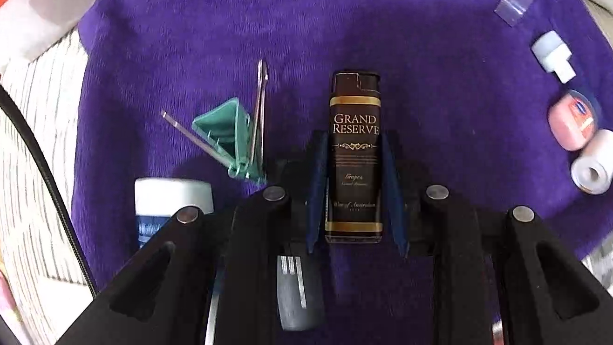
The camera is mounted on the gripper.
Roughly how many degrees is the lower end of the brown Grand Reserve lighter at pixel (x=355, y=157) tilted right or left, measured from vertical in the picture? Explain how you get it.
Ends: lower (x=351, y=243); upper (x=358, y=70)
Result: 2° left
